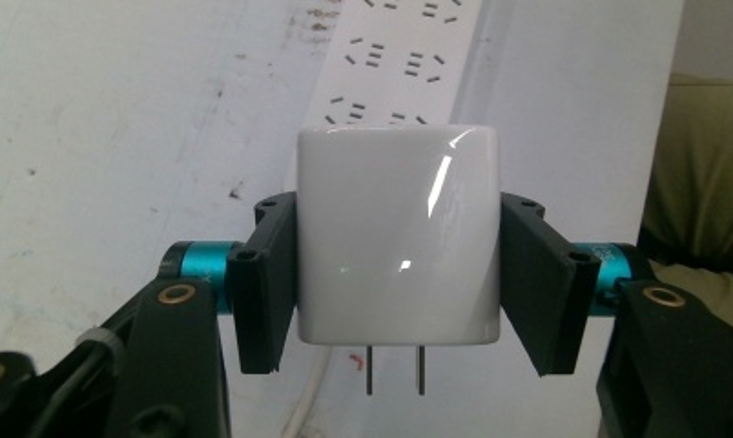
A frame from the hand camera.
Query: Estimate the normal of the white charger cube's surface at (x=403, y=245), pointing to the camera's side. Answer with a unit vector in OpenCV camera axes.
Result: x=0.00, y=-0.02, z=-1.00
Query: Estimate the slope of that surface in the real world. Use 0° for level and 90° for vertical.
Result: 10 deg
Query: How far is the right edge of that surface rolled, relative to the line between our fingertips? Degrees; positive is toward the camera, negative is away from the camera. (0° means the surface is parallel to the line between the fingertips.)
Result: 1
